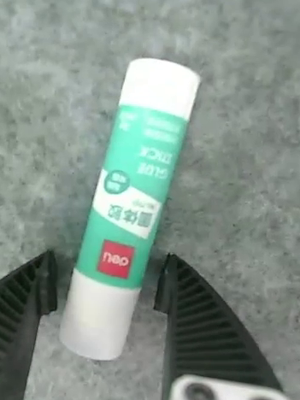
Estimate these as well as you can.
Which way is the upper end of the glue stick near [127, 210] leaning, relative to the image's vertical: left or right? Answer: Right.
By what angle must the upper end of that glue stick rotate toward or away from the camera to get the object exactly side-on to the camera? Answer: Turn it away from the camera by 7°.
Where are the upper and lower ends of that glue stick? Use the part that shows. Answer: [169, 61] and [85, 357]
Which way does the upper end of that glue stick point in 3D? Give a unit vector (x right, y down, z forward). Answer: x=0.27, y=-0.96, z=-0.07
